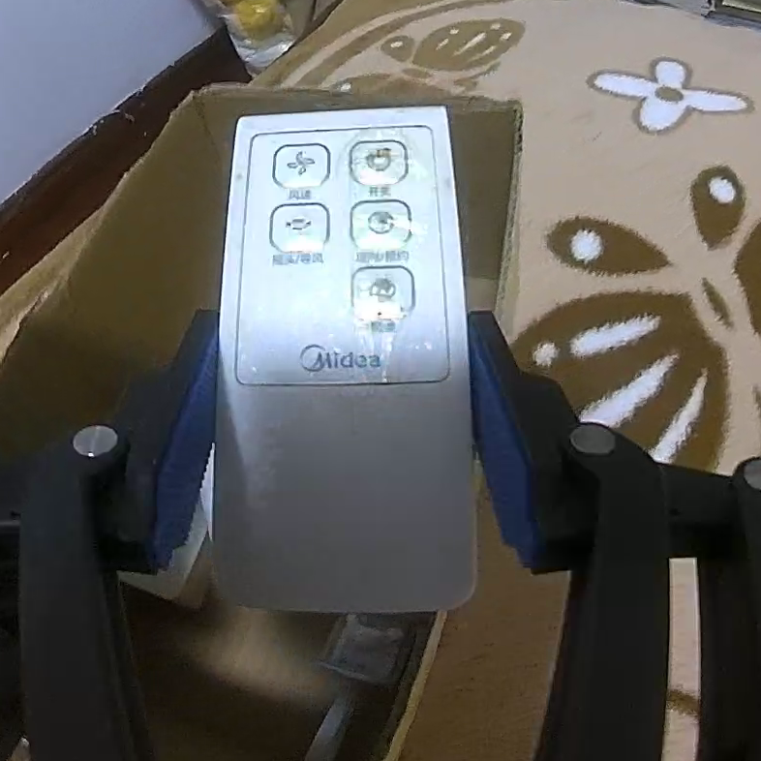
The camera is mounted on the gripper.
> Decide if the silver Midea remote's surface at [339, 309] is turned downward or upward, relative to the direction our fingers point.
Upward.
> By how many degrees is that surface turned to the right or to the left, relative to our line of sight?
To the left by 7 degrees.
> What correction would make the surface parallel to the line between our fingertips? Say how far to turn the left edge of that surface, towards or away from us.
Turn it towards us by 7 degrees.
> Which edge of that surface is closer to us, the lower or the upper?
The lower edge.
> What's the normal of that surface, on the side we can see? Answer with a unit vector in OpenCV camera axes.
(-0.05, -0.14, -0.99)
